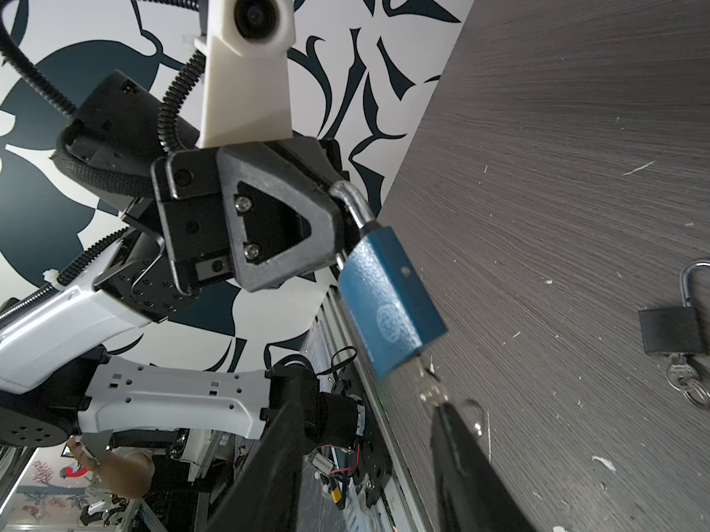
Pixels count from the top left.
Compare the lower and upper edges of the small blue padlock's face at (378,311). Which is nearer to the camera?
The upper edge

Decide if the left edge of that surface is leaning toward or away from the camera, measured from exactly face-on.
Away from the camera

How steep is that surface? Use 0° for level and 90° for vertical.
30°

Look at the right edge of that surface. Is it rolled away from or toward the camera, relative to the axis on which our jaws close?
Toward the camera

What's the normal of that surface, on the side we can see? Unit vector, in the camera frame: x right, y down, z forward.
[-0.78, 0.17, -0.61]

